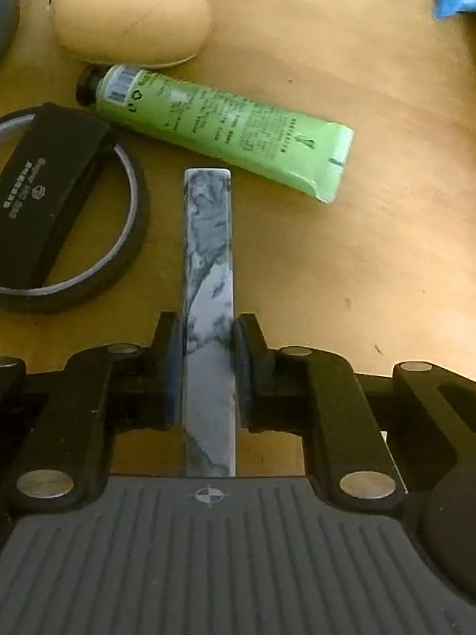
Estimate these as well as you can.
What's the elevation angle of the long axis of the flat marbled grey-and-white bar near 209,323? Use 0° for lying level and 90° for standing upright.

6 deg.

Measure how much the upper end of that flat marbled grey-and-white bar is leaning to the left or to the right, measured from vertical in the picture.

0 deg.

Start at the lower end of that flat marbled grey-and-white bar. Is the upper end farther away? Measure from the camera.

Yep.

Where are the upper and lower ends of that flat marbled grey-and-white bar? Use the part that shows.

210,168 and 208,477

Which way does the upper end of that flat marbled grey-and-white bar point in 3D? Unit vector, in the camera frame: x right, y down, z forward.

(-0.02, -0.93, 0.37)

